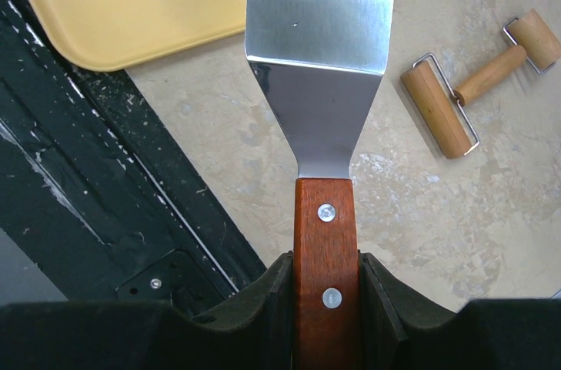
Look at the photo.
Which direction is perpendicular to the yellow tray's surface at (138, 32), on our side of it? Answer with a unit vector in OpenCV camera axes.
(0.13, 0.10, -0.99)
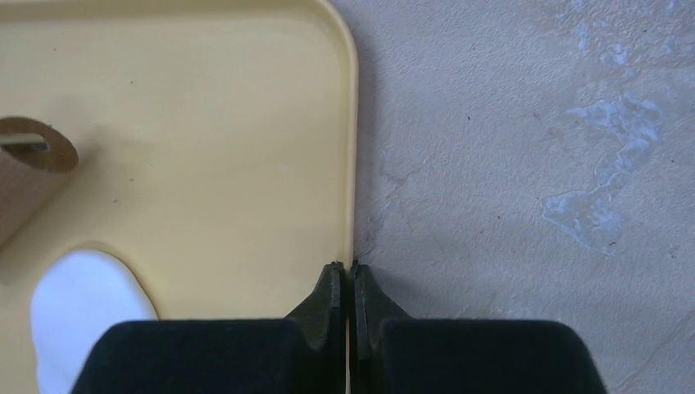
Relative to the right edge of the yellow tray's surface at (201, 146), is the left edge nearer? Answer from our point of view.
No
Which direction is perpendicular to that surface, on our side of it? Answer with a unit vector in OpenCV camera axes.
(-0.21, 0.09, -0.97)
